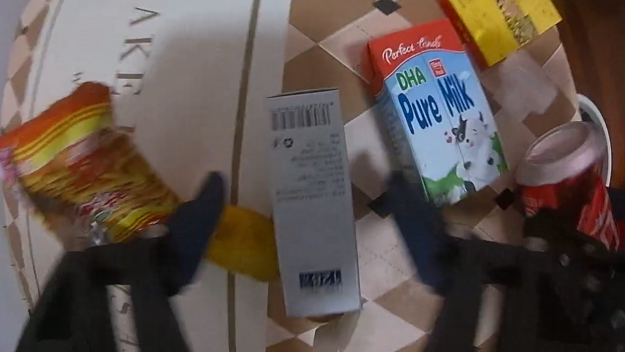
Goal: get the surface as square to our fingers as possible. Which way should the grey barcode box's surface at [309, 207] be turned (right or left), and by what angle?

Turn it right by 4 deg

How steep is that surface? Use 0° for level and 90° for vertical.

1 deg

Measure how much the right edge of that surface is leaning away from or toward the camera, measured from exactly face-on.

Toward by 2 deg

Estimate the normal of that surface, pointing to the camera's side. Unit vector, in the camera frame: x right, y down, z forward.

(-0.02, 0.06, -1.00)

